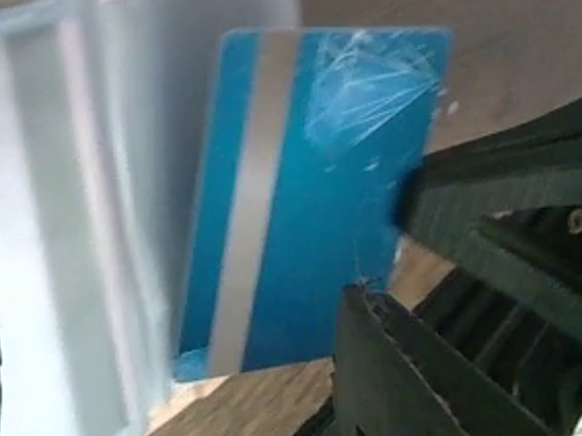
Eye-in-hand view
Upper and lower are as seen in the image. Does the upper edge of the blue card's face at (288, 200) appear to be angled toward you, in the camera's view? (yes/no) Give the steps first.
Normal (right, down, forward): x=0.40, y=0.45, z=-0.80
Result: yes
